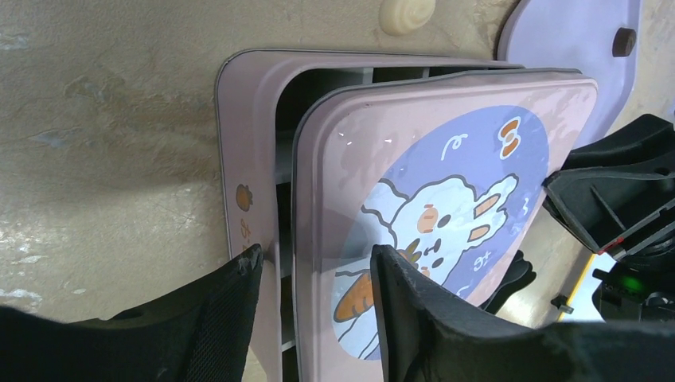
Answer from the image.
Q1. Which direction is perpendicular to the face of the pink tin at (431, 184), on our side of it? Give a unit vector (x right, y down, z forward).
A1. [0.51, 0.48, -0.72]

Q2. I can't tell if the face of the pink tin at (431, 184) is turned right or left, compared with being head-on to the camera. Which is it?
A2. Right.

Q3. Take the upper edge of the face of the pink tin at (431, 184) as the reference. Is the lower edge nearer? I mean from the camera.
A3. No.

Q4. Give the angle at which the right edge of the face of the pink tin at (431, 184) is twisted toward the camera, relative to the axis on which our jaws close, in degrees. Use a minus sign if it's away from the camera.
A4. -31

